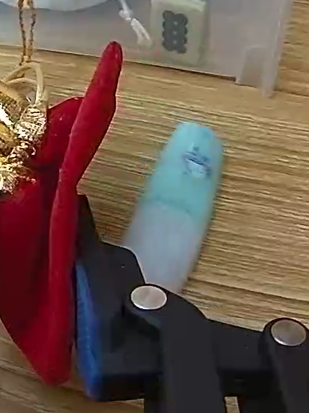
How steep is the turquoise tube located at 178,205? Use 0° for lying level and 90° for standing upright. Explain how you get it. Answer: Ends: lower 153,286; upper 198,122
Axis, upper to lower (right, down, forward): [-0.24, 0.76, -0.61]
Up: [0.08, -0.59, -0.80]
Result: 1 degree
